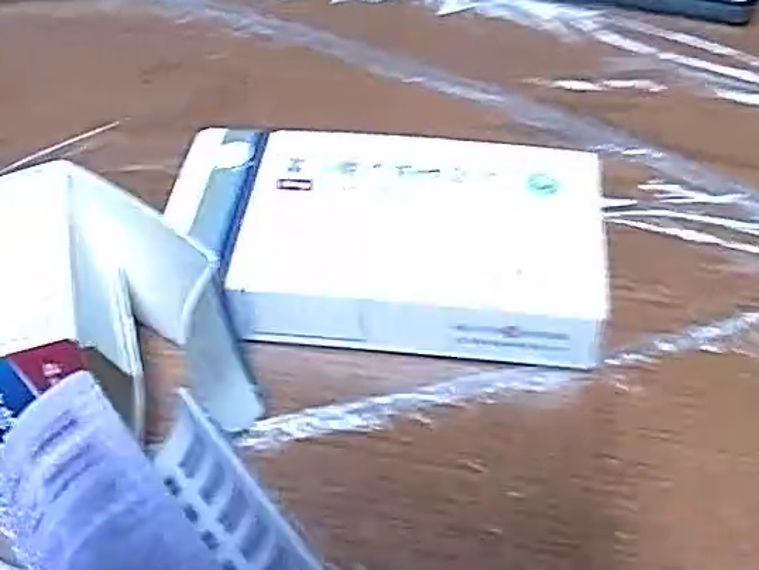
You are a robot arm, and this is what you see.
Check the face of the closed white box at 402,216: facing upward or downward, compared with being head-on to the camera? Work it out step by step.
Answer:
Normal (right, down, forward): x=-0.03, y=-0.62, z=-0.78
Result: Up
